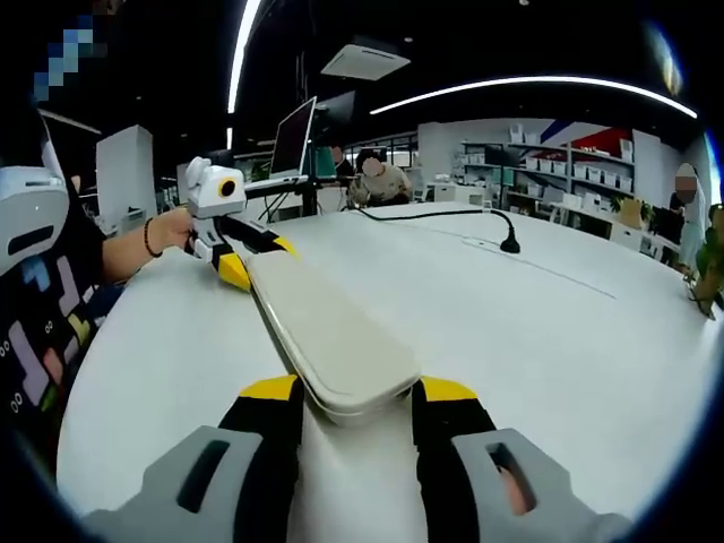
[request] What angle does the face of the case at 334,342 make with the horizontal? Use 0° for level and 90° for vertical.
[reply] 2 degrees
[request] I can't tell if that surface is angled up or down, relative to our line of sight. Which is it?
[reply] Up
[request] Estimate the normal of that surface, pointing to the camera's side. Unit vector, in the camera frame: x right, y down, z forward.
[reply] x=-0.02, y=-0.93, z=-0.37
